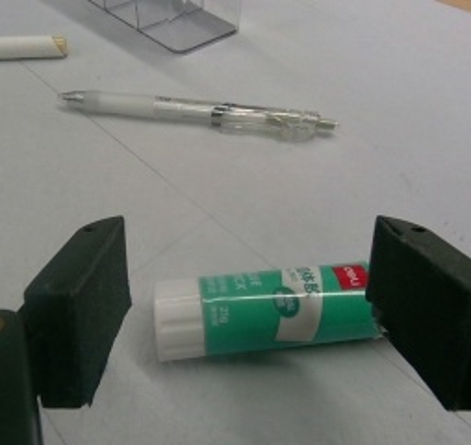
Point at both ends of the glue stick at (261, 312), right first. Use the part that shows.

(374, 299) and (154, 324)

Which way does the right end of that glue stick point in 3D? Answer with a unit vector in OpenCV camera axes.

x=0.98, y=-0.09, z=0.16

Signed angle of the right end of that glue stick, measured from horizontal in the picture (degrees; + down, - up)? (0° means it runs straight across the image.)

-7

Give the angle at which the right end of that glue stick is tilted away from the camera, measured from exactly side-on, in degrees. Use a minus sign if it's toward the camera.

12

